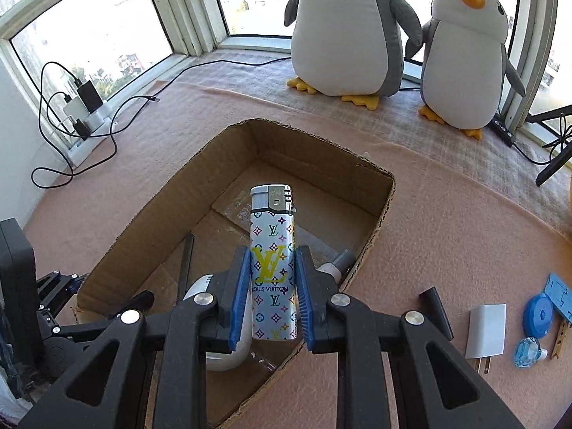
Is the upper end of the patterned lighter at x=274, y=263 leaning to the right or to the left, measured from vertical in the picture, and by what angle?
to the left by 2°
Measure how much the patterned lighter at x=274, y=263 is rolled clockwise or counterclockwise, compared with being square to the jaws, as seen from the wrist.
counterclockwise by 2°
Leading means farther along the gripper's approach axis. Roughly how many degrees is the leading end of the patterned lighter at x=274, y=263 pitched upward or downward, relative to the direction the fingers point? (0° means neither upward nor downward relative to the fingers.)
upward by 62°
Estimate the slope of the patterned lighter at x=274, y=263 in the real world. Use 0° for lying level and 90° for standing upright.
23°
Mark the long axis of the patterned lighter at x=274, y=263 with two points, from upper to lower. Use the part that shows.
x=272, y=184 and x=276, y=340
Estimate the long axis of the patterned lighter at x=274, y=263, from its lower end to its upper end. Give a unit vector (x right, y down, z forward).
(-0.04, -0.99, 0.13)
